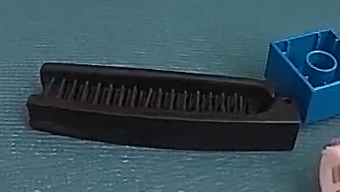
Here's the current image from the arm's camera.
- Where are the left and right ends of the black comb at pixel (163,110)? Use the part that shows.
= (28,97) and (299,126)
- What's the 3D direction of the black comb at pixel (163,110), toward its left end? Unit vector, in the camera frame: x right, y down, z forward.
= [-0.99, -0.11, 0.06]
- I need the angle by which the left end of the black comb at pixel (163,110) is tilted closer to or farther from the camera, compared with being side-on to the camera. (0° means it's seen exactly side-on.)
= 4° farther from the camera
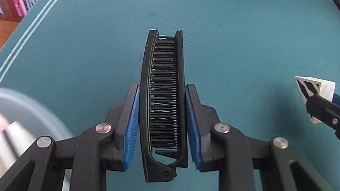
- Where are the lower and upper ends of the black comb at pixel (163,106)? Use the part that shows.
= (164,182) and (161,29)
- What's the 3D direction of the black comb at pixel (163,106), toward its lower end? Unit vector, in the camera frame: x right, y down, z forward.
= [0.04, 0.95, -0.31]
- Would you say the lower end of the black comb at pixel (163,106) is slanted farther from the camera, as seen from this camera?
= no
